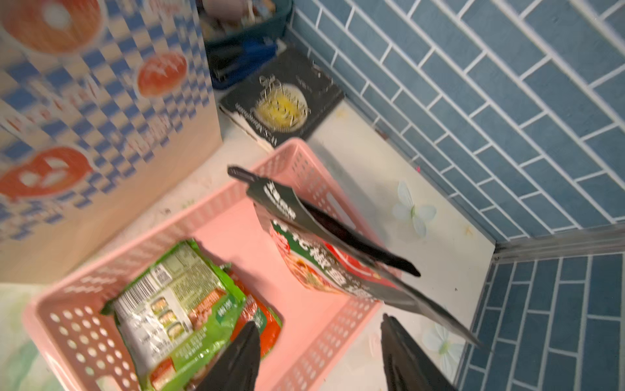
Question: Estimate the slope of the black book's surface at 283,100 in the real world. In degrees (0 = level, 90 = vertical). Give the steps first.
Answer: Normal (right, down, forward): [0.29, -0.33, -0.90]
Up: [0.30, -0.34, -0.89]
Result: 1°

